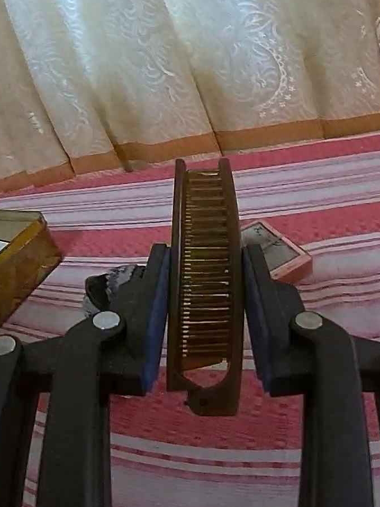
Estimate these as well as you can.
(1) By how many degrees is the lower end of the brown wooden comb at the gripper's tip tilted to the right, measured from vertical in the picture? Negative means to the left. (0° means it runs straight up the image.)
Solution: -1
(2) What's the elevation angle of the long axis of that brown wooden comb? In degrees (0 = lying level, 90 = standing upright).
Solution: 24 degrees
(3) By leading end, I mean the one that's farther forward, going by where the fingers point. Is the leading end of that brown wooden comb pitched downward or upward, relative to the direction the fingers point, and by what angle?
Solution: upward by 32 degrees
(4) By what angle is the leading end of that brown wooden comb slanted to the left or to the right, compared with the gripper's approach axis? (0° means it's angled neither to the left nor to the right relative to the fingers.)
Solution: to the right by 2 degrees
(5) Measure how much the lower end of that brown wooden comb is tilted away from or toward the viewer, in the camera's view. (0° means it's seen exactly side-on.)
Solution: toward the viewer by 26 degrees
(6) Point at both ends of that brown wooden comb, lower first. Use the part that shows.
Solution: (202, 415) and (208, 158)
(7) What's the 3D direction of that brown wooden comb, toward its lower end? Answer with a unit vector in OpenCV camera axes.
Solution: [-0.05, 0.88, -0.47]
